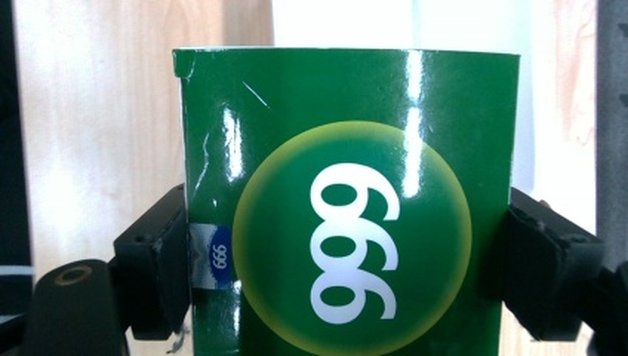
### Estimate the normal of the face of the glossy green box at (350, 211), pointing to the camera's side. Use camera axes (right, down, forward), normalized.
[0.02, 0.15, -0.99]

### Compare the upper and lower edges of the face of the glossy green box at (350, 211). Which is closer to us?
upper

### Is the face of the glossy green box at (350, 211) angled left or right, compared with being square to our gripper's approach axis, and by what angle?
right by 1°

